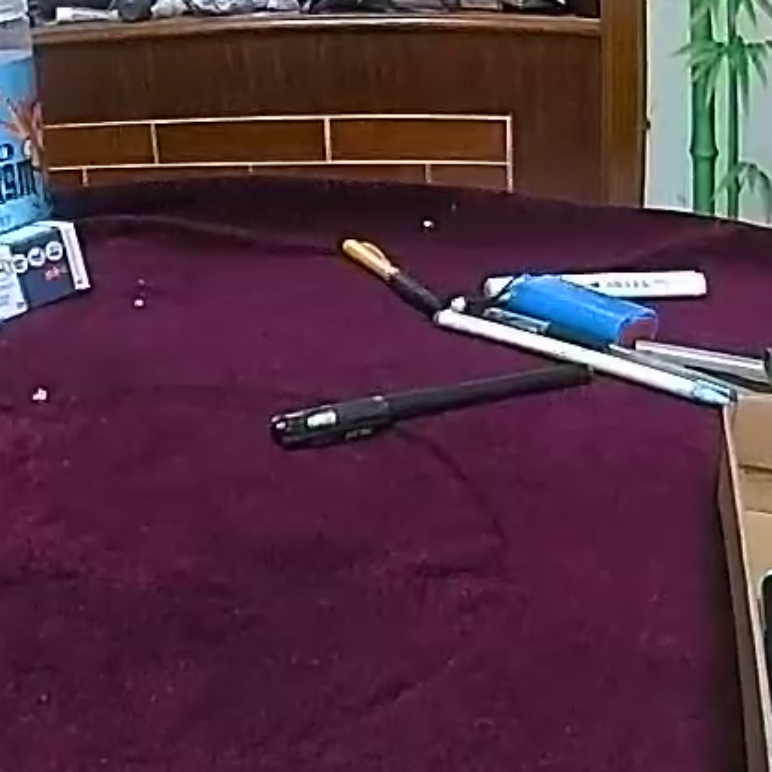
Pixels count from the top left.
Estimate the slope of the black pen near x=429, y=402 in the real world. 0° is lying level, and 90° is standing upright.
1 degree
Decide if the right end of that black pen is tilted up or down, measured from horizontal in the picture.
up
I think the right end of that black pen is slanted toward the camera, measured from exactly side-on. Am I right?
no
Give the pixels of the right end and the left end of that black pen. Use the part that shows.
x=586, y=371 and x=272, y=434
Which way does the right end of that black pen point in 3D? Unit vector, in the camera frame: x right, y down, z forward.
(0.84, -0.17, 0.51)
